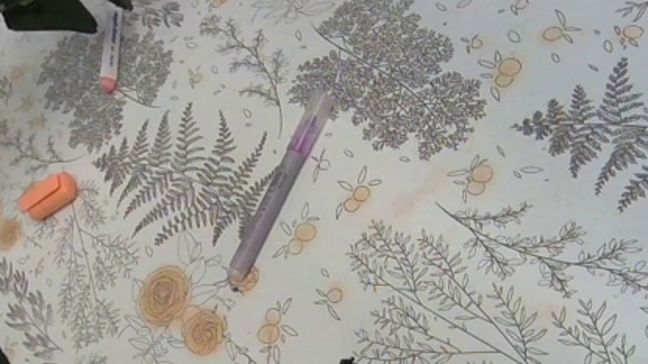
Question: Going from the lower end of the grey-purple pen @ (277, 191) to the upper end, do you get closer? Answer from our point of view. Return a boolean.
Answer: false

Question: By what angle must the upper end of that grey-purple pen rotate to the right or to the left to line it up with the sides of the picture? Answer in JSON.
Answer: {"turn": "left", "degrees": 27}

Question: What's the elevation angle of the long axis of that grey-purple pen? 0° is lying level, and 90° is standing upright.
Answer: 1 deg

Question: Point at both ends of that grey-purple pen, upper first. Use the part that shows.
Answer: (328, 93) and (230, 284)

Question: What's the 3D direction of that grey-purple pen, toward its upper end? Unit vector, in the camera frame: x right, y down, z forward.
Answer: (0.43, -0.86, 0.28)

